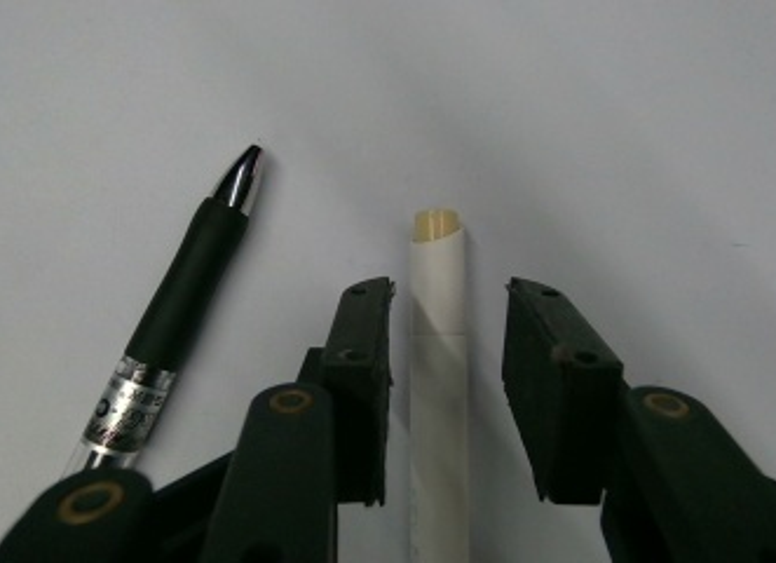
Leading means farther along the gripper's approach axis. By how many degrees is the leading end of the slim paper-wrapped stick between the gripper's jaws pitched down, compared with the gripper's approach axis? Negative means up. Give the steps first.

Ends: upper x=438, y=209; lower x=439, y=562
Axis, lower to upper (right, down, forward): [0.01, -0.99, 0.14]
Fingers: [0.01, -0.31, 0.95]
Result: -64

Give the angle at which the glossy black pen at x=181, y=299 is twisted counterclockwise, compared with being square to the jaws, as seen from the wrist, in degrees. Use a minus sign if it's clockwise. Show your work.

Ends: upper x=256, y=146; lower x=98, y=472
Axis, lower to upper (right, down, forward): [0.38, -0.91, 0.16]
Fingers: [0.01, -0.31, 0.95]
Result: -24

